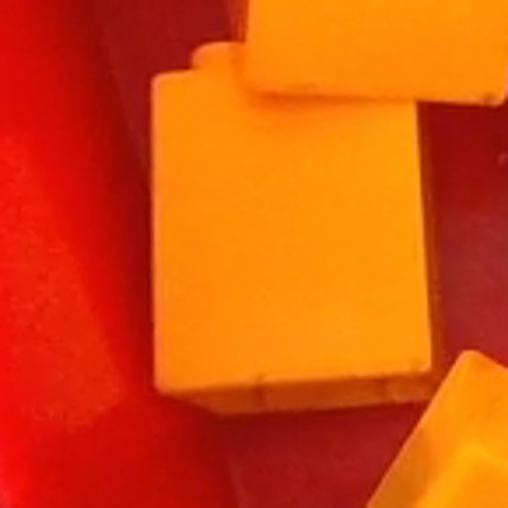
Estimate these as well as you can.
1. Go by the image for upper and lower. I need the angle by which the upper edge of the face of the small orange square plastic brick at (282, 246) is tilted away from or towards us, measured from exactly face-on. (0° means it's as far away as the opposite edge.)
away by 11°
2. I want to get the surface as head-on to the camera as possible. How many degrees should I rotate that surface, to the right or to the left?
turn it right by 10°
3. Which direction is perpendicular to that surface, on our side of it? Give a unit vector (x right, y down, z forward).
x=-0.19, y=-0.18, z=-0.97
